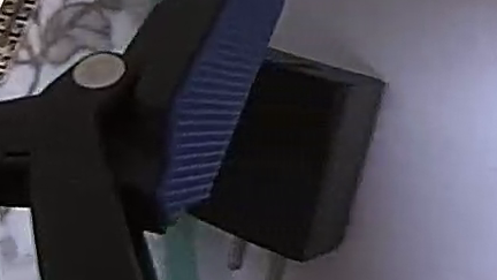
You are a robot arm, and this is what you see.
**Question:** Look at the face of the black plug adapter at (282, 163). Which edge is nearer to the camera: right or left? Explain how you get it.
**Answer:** Normal (right, down, forward): [-0.47, 0.10, -0.88]
Result: Right.

